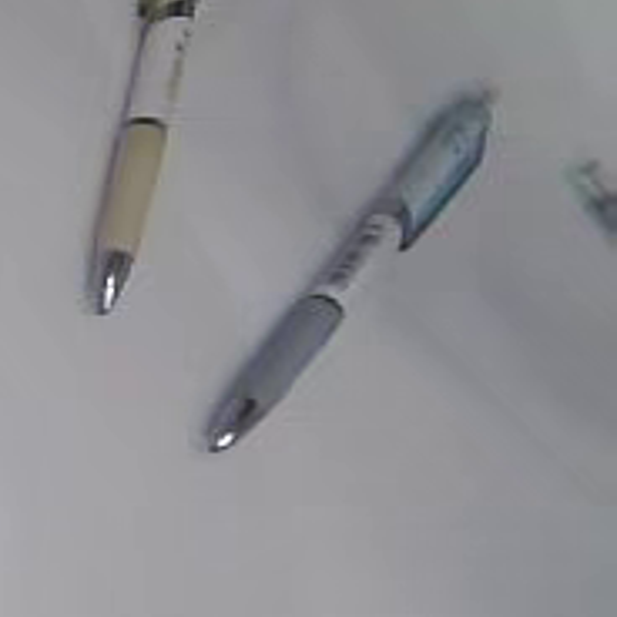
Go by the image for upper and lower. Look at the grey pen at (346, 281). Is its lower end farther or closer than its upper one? Closer
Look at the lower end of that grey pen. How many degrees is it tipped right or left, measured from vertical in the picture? 40° left
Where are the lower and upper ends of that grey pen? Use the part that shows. (207, 449) and (499, 96)
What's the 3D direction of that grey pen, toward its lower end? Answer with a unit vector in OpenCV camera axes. [-0.47, 0.62, -0.63]
